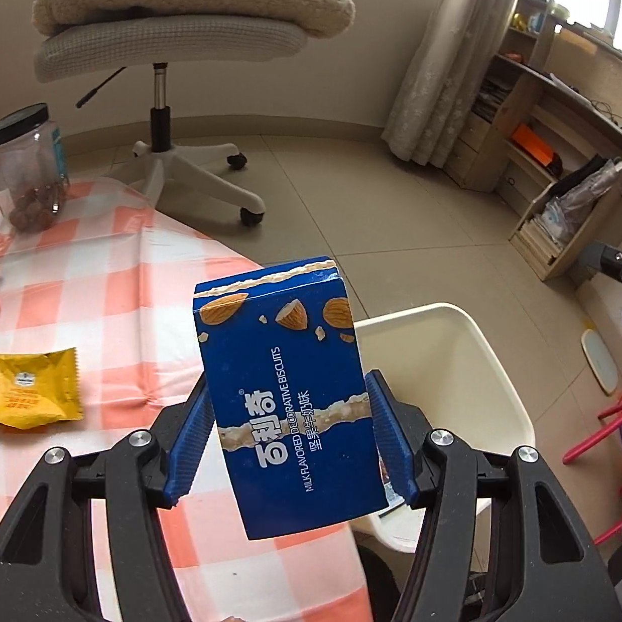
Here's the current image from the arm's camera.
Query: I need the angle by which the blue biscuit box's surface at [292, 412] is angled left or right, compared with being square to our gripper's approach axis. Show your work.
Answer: Normal (right, down, forward): [0.10, -0.14, -0.98]
Fingers: [-0.07, -0.29, 0.95]
Result: Right by 2 degrees.
